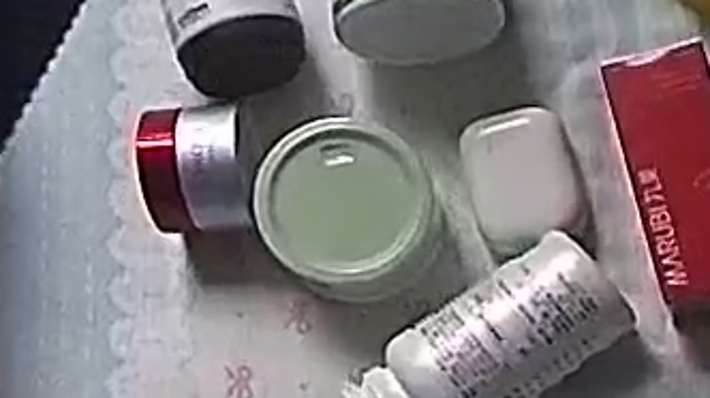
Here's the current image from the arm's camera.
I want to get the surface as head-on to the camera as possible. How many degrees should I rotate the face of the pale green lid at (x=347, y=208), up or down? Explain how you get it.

Normal (right, down, forward): x=-0.17, y=-0.26, z=-0.95
Result: Turn it down by 15°

